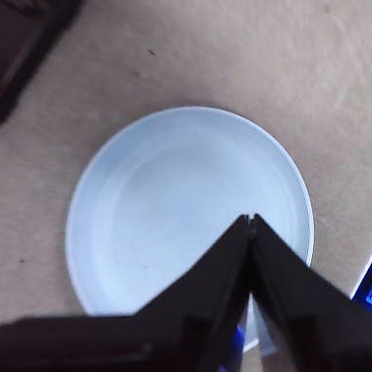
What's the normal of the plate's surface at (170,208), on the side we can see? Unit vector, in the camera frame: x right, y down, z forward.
(-0.26, -0.07, -0.96)
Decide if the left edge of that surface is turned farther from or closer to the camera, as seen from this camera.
Farther from the camera
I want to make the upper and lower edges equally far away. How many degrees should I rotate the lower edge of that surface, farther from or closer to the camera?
Turn it 1 degree farther from the camera
